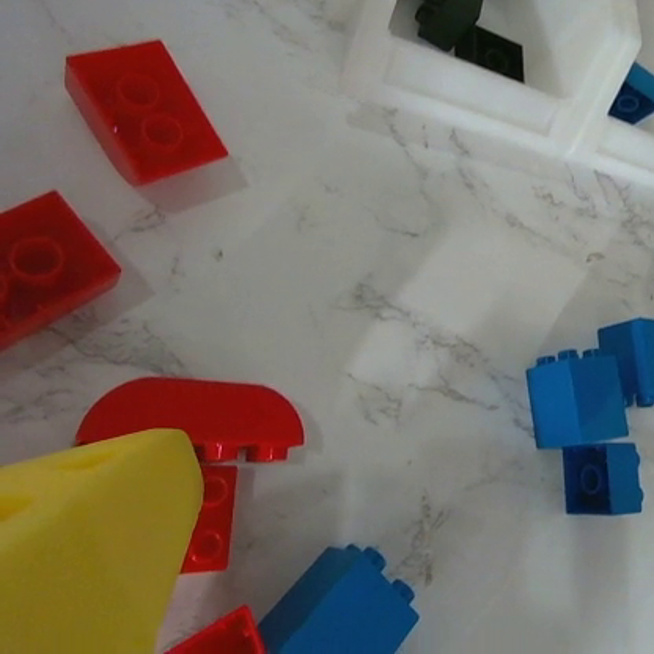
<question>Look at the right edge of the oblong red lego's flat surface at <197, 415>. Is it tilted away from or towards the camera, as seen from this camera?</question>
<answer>Away from the camera</answer>
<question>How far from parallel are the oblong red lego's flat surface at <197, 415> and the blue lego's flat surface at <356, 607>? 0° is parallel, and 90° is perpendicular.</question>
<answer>4°</answer>
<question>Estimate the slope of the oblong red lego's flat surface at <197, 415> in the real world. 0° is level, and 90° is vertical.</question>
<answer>2°</answer>
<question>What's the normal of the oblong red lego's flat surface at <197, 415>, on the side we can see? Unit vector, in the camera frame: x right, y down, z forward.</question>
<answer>[0.33, -0.18, -0.93]</answer>
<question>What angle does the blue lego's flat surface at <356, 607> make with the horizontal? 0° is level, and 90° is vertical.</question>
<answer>2°</answer>
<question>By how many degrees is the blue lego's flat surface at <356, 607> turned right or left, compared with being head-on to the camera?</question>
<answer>23° right</answer>
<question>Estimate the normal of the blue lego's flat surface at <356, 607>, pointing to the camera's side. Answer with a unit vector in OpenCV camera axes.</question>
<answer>[0.34, -0.24, -0.91]</answer>
